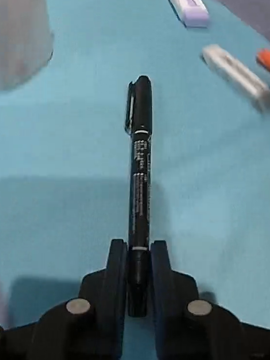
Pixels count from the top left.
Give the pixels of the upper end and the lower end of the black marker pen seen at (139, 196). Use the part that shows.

(140, 75) and (138, 317)

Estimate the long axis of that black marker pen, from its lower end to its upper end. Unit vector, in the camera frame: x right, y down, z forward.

[0.02, -0.88, 0.48]

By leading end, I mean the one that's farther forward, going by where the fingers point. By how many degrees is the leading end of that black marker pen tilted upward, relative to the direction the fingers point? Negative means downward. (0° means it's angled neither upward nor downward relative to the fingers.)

45

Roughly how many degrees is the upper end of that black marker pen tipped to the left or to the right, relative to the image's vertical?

0°.

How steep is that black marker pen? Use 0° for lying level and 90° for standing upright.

1°.

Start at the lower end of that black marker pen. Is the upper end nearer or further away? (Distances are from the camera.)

Further away.

